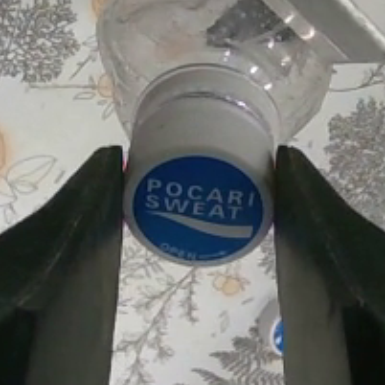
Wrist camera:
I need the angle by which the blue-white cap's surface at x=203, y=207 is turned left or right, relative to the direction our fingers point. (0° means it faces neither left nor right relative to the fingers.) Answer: 2° left.
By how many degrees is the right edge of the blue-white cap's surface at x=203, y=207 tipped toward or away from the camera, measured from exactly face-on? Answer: 3° toward.
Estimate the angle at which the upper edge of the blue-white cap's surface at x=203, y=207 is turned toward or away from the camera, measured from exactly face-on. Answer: 29° toward.
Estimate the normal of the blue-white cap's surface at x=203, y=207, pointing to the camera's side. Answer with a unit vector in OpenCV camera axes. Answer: x=-0.06, y=0.47, z=-0.88
